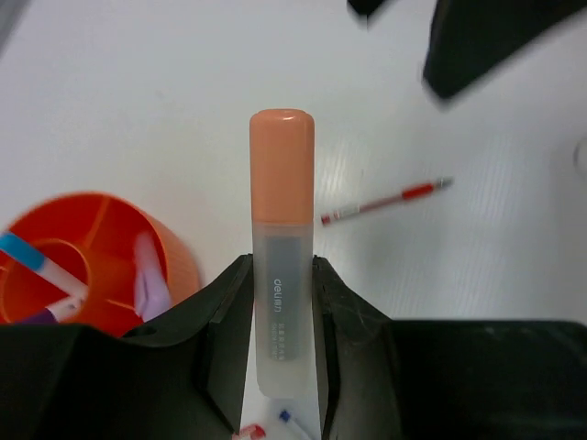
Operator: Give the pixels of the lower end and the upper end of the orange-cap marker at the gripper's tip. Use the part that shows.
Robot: x=284, y=397 and x=278, y=109
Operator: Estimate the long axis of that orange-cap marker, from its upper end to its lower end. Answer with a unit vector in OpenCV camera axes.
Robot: (0.01, 0.98, 0.18)
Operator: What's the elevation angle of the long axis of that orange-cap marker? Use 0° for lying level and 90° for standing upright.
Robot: 25°
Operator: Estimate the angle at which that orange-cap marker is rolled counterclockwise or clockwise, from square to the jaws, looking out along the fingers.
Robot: 0°
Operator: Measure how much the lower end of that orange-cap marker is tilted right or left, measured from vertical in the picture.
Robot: right by 1°
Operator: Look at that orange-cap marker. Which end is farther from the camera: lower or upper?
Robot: the lower end
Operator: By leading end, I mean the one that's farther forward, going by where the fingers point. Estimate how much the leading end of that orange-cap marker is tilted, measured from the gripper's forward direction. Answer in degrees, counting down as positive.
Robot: -50
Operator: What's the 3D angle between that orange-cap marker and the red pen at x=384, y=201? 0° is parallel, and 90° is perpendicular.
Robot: 75°
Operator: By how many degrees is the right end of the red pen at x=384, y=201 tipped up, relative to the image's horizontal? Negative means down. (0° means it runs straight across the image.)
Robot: 17
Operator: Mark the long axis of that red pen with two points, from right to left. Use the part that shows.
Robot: x=453, y=181 and x=321, y=220
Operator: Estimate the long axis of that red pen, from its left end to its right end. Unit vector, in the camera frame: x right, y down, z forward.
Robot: (0.96, -0.29, 0.02)
